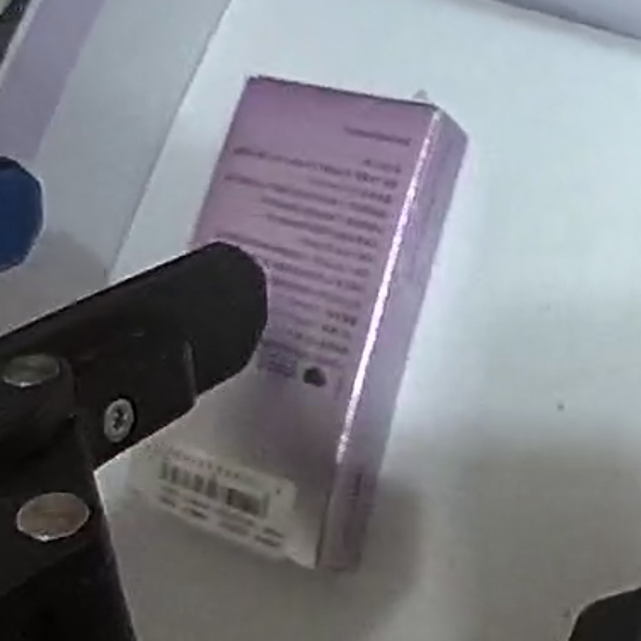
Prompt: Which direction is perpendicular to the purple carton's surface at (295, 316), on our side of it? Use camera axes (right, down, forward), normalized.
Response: x=-0.51, y=-0.18, z=-0.84

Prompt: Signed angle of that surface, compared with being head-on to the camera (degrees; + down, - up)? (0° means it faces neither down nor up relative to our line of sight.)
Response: -13

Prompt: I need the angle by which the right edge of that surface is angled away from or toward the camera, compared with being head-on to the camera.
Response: 33° toward the camera.

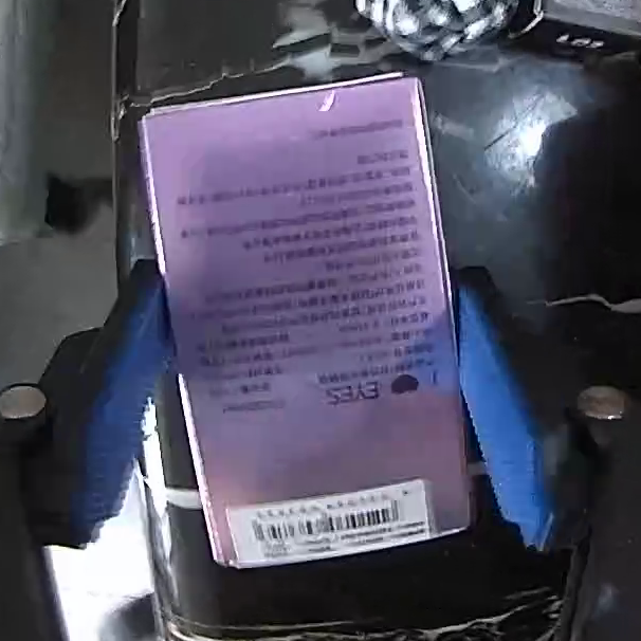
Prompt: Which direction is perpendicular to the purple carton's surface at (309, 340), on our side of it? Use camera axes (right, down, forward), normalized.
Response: x=0.03, y=0.22, z=-0.97

